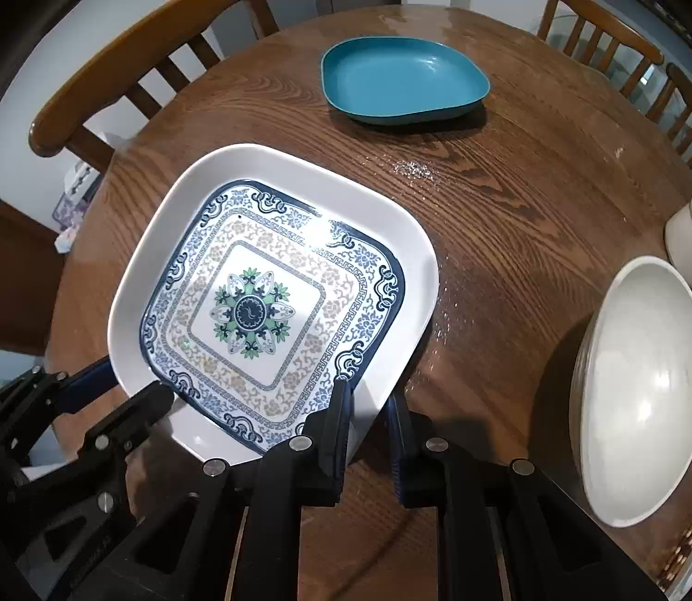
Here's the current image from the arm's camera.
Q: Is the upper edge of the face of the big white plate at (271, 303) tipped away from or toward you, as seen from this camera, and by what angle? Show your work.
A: Normal (right, down, forward): [0.00, -0.13, -0.99]
Result: 7 degrees away
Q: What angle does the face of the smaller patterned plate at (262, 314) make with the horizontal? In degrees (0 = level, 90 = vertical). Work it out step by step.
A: Normal (right, down, forward): [0.00, -0.13, -0.99]
Up: [-0.11, -0.24, -0.97]
Result: 9 degrees
